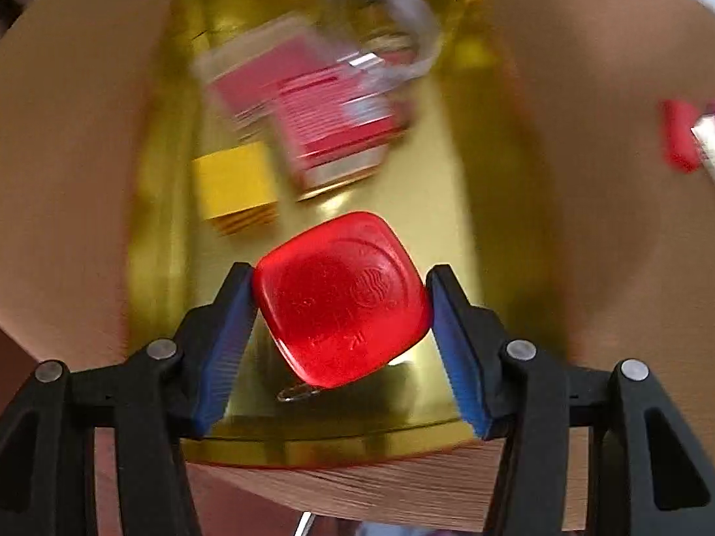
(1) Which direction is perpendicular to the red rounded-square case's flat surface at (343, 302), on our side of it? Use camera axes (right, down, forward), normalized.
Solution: [0.06, -0.09, -0.99]
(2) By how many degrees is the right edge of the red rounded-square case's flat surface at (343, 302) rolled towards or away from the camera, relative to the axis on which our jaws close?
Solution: 0 degrees
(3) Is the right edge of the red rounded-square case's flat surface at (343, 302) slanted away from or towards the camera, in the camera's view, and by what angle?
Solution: Away from the camera by 1 degree
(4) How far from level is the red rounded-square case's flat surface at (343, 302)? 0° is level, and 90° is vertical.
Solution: 4 degrees
